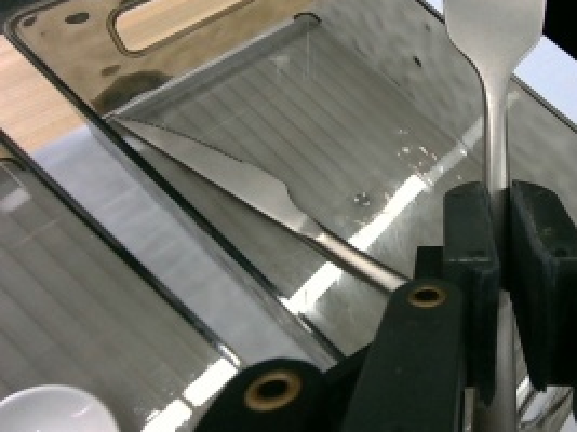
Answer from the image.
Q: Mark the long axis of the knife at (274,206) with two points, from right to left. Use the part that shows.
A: (400,290) and (125,105)
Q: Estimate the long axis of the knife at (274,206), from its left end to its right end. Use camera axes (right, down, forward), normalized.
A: x=0.77, y=0.55, z=-0.32
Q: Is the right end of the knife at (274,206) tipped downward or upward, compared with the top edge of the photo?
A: down
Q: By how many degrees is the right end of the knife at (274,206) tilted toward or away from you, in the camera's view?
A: toward by 23°
